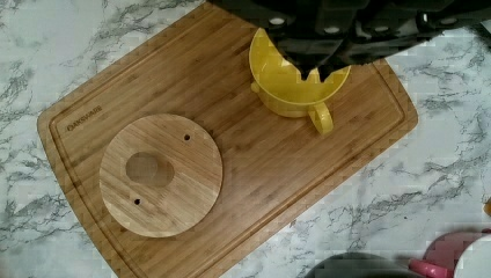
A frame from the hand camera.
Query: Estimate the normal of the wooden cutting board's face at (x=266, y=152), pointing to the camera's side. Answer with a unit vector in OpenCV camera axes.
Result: [-0.04, -0.19, -0.98]
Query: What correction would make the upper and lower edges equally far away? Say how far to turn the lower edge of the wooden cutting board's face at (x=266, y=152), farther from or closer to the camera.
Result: Turn it farther from the camera by 9°
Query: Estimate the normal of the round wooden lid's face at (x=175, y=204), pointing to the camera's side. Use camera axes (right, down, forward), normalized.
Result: [-0.05, -0.20, -0.98]
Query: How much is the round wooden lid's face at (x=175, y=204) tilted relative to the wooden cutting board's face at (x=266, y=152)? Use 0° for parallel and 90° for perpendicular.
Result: 1°
